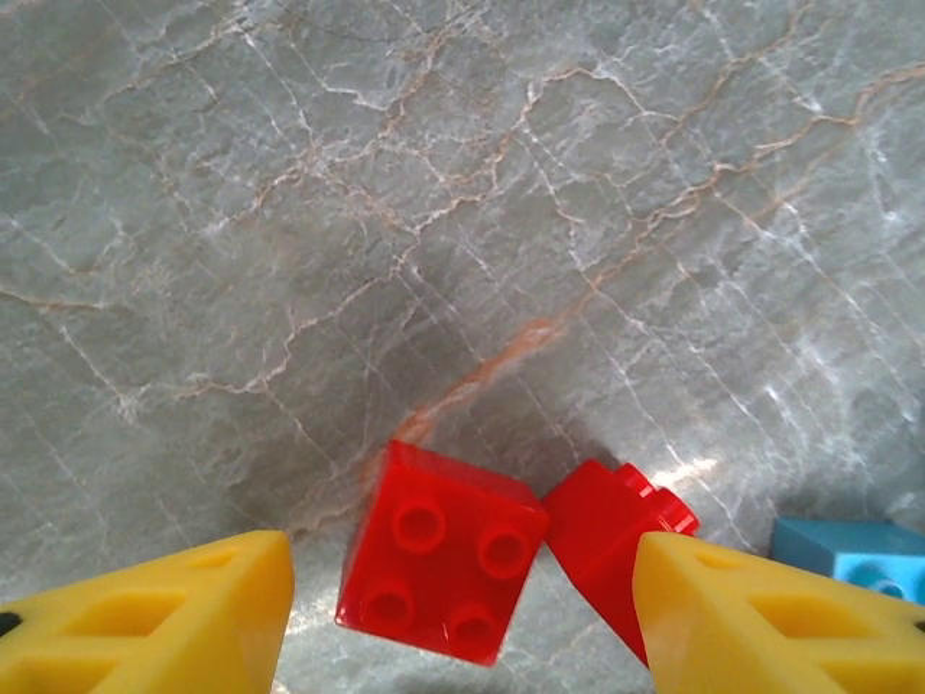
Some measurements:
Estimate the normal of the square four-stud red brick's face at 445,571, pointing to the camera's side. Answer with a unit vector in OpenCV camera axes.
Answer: [0.03, 0.00, -1.00]
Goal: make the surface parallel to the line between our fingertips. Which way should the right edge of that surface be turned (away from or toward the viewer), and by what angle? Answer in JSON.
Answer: {"turn": "toward", "degrees": 2}
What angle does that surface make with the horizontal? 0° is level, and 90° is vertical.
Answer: 8°
